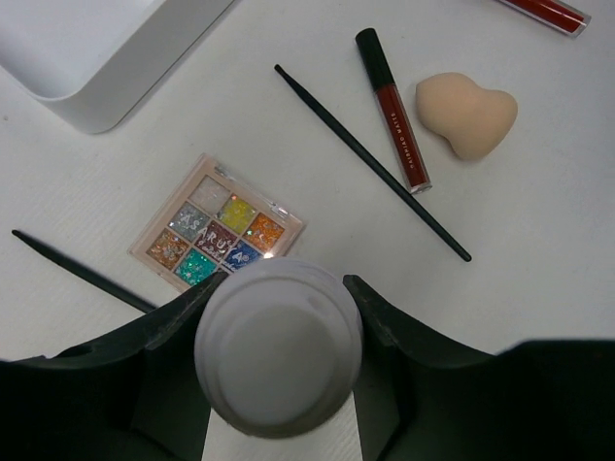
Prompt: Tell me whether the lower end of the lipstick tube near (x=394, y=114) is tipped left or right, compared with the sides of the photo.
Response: Right

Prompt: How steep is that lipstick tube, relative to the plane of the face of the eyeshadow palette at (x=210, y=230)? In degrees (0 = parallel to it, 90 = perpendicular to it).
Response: 1 degree

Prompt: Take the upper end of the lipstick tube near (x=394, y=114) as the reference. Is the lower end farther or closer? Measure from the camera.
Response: Closer

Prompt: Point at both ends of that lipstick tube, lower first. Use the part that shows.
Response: (x=422, y=191) and (x=363, y=30)

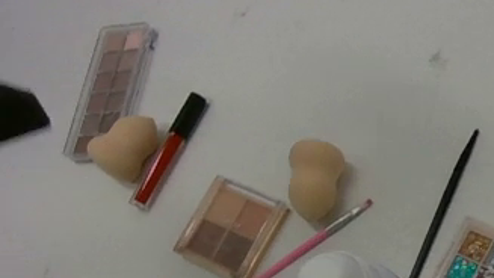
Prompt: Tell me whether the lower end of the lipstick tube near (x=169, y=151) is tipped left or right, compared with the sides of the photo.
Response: Left

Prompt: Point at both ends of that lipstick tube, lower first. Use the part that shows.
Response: (x=138, y=207) and (x=201, y=96)

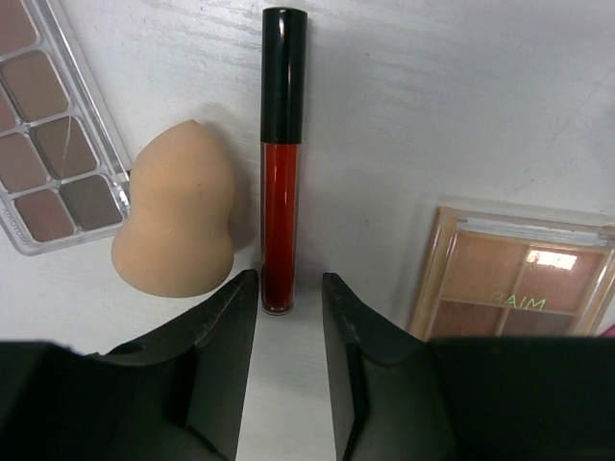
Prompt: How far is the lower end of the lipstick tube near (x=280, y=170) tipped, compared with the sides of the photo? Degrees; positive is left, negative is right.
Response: 2

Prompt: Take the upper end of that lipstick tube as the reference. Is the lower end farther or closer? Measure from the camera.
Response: Farther

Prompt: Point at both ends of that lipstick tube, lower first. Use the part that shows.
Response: (x=276, y=314) and (x=285, y=8)

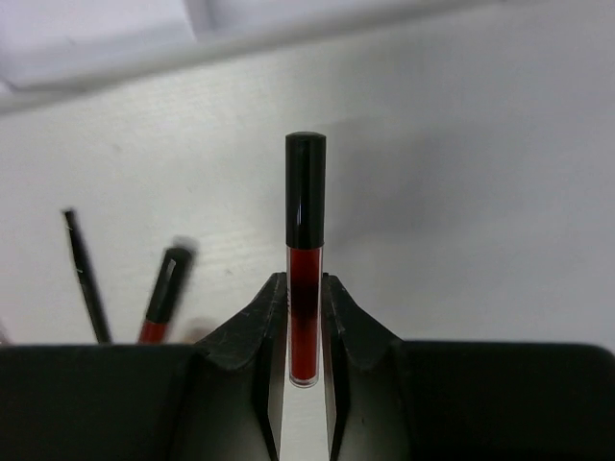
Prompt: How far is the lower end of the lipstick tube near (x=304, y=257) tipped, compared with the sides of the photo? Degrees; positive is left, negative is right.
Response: 0

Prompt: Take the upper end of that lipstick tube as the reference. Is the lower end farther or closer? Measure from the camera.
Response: Farther

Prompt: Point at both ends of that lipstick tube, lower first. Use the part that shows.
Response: (x=303, y=387) and (x=304, y=132)

